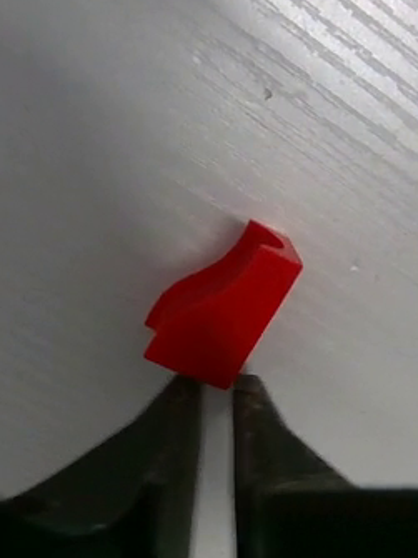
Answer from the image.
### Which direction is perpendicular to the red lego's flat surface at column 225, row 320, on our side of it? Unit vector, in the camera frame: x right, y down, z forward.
[0.07, 0.38, -0.92]

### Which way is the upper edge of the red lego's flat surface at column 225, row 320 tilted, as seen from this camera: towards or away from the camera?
Towards the camera.

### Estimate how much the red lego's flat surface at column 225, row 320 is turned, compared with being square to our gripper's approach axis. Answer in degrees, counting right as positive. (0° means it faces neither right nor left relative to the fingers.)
8

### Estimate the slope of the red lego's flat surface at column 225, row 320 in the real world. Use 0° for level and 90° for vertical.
2°.

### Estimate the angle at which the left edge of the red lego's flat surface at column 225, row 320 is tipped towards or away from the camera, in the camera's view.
Towards the camera by 6°.

